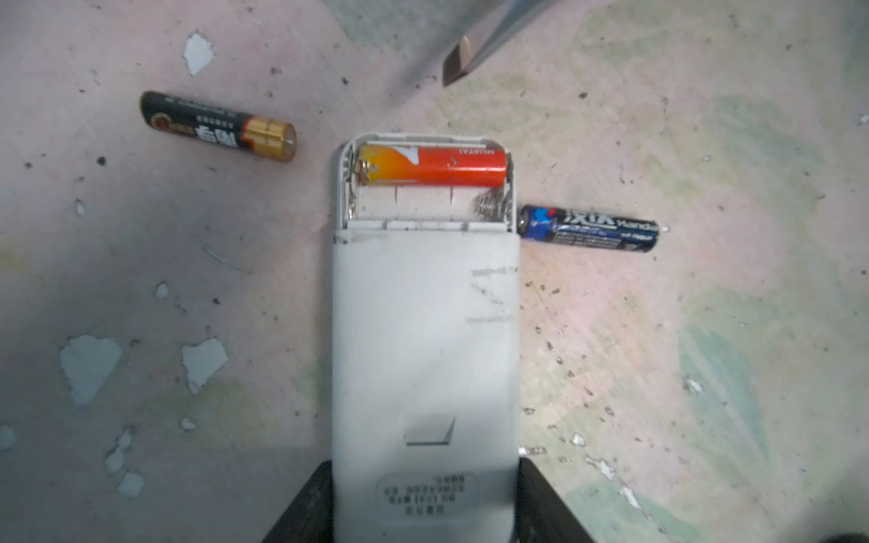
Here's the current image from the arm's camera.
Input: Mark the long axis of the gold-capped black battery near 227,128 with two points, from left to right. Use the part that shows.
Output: 140,106 and 296,145
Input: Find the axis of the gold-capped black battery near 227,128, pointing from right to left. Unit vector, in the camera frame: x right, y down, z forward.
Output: (-0.97, -0.23, -0.06)
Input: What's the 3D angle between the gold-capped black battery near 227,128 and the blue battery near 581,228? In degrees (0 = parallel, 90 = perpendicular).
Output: 7 degrees
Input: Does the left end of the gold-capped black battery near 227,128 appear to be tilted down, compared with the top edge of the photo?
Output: no
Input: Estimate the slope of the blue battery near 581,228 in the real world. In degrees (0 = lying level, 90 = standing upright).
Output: 2 degrees
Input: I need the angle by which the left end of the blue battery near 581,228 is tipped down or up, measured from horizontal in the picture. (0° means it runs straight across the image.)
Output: up by 8 degrees
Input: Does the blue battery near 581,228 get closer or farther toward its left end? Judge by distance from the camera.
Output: closer
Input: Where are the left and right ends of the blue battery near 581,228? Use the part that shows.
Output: 517,220 and 657,238
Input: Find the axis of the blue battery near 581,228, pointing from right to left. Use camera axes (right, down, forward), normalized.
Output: (-0.99, -0.11, -0.11)
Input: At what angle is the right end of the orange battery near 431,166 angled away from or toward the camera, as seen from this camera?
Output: away from the camera by 1 degree
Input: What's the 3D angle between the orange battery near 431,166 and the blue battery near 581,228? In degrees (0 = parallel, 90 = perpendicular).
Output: 6 degrees
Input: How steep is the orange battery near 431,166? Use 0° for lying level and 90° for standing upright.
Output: 2 degrees
